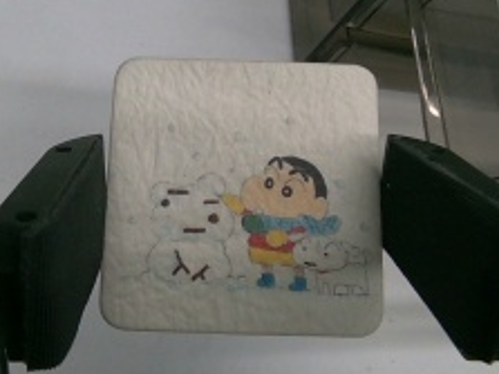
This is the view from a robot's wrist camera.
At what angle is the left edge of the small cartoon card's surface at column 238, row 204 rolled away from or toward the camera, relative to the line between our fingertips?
1 deg away from the camera

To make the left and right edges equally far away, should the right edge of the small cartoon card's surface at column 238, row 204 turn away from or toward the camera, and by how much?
Turn it 3 deg toward the camera

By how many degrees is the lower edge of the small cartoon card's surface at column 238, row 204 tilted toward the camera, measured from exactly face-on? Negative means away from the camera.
8

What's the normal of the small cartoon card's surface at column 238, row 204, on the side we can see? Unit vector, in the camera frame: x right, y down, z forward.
(0.07, -0.17, -0.98)

